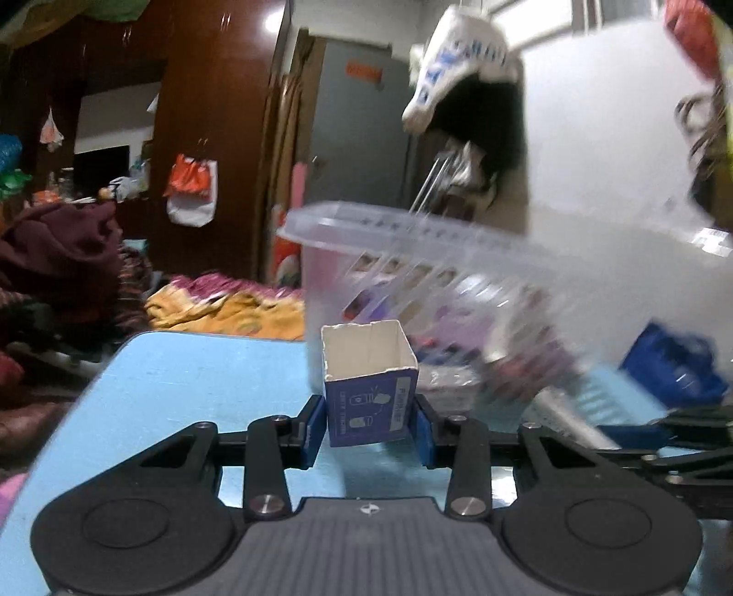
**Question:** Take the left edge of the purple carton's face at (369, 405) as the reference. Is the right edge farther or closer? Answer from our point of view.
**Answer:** Farther

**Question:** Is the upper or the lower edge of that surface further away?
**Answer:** The lower edge

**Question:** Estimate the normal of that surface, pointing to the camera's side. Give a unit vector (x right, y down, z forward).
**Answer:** [0.18, 0.40, -0.90]

